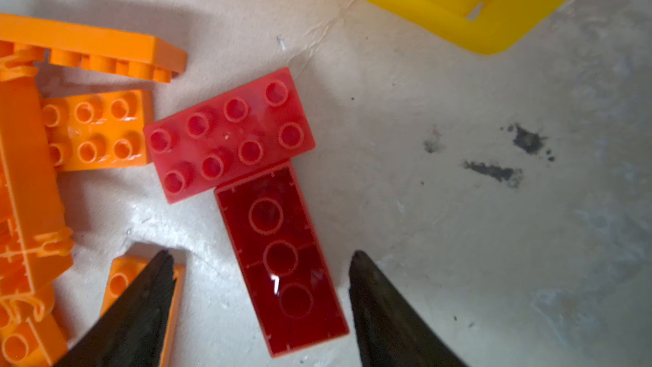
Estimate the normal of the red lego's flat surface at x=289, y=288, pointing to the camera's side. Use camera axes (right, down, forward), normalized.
(0.12, 0.18, -0.98)

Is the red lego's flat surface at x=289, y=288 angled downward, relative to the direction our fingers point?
No.

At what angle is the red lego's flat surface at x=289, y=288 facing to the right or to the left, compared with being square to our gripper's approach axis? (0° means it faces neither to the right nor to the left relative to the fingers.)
8 degrees to the left.

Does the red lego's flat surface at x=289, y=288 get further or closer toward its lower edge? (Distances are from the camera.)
Further.

